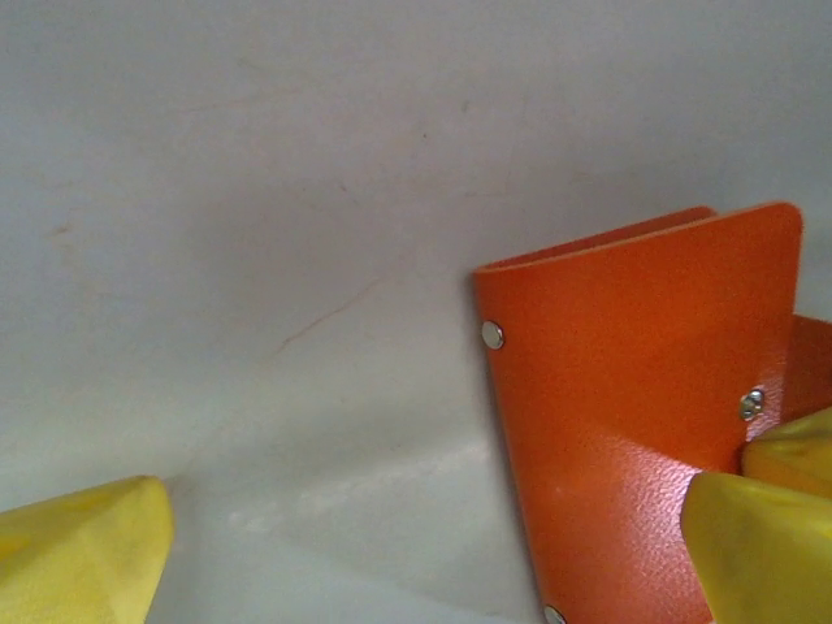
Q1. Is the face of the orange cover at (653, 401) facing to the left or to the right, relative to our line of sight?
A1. right

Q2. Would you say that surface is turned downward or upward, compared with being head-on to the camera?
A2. down

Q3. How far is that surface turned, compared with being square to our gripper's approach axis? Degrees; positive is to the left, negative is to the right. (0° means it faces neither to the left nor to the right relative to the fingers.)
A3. -15

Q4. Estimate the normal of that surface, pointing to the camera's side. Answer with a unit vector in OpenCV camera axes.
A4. x=0.24, y=0.18, z=-0.95

